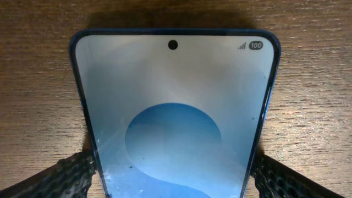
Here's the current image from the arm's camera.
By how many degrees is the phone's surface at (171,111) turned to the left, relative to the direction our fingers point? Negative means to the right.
1
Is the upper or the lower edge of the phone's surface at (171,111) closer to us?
the upper edge
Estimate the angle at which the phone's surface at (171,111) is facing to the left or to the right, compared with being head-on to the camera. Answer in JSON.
{"direction": "left", "degrees": 3}
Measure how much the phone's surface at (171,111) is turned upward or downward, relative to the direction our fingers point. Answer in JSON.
{"direction": "up", "degrees": 2}
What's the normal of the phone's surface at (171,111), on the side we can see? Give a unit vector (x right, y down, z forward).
x=-0.02, y=0.41, z=-0.91
